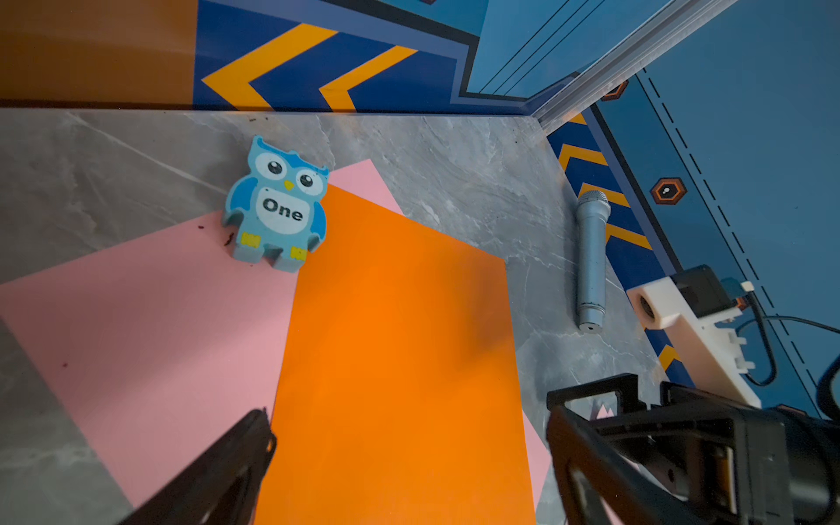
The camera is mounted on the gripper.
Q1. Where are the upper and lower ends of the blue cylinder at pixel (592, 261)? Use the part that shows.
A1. (595, 190) and (590, 333)

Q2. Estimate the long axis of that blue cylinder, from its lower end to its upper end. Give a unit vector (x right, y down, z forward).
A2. (0.35, -0.77, 0.54)

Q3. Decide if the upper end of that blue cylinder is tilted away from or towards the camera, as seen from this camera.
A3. away from the camera

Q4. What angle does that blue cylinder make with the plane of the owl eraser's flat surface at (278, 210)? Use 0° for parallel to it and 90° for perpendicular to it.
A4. 4°

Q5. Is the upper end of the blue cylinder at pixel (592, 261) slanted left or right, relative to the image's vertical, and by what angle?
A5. 2° right

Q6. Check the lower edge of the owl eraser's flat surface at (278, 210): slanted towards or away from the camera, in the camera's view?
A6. towards the camera

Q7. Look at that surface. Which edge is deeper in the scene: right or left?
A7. the right edge

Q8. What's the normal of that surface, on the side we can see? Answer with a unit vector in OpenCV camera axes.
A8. (0.62, -0.32, -0.72)

